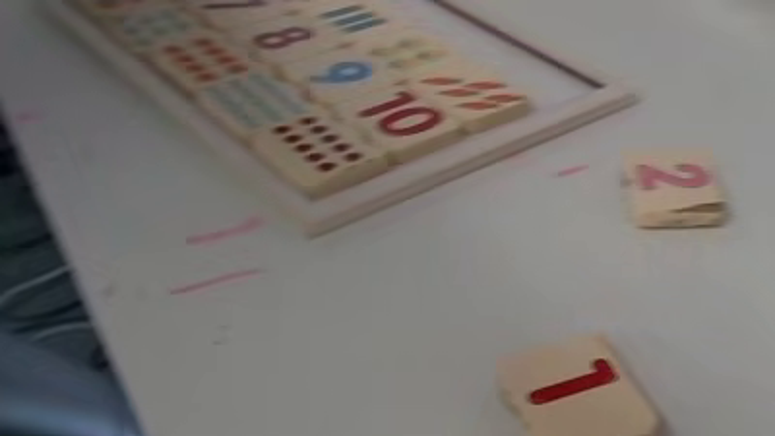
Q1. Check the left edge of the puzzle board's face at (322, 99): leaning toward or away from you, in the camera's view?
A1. Away.

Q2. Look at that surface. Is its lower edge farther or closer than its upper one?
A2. Closer.

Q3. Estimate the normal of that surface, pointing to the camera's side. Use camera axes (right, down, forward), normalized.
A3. [-0.14, -0.82, -0.56]

